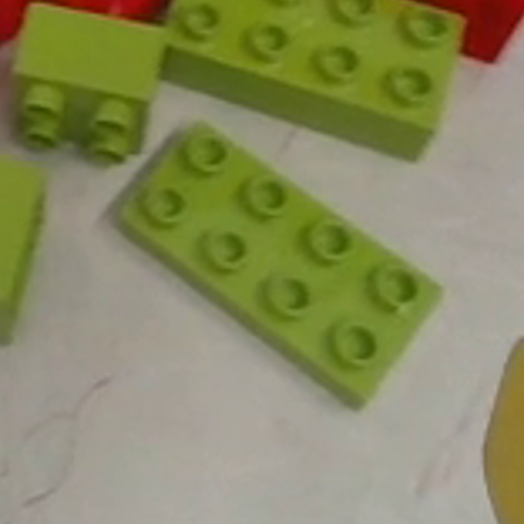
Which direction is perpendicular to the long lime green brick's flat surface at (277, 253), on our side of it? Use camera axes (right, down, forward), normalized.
[0.15, -0.31, -0.94]
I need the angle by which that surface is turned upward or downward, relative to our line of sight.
18 degrees up
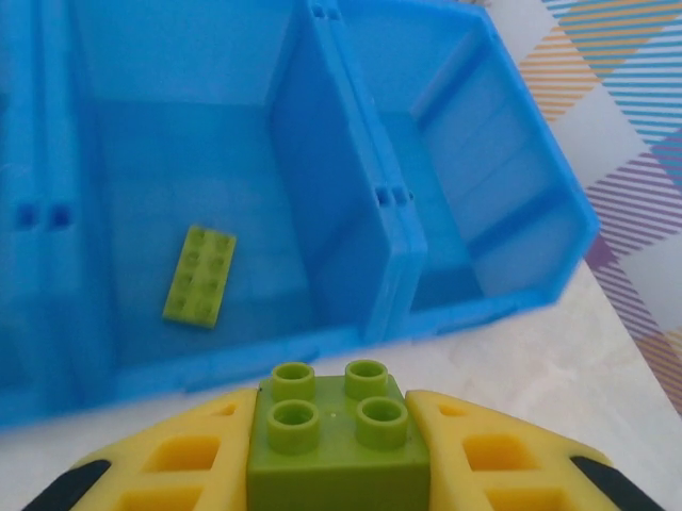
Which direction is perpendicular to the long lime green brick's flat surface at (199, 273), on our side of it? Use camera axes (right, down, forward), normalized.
[0.39, -0.37, -0.84]
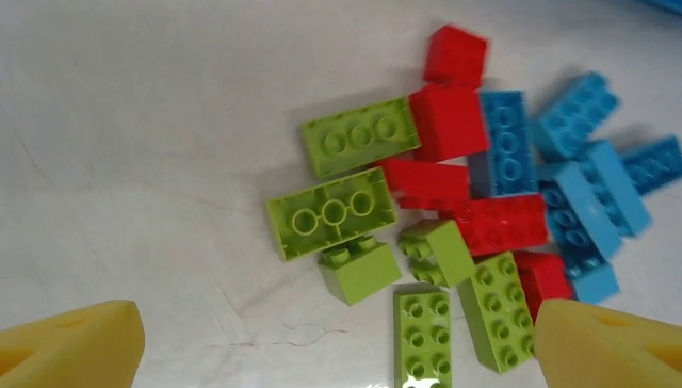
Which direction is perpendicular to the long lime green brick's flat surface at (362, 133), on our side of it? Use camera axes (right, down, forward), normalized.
[0.29, -0.08, -0.95]
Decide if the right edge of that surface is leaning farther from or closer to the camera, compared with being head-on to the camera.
farther
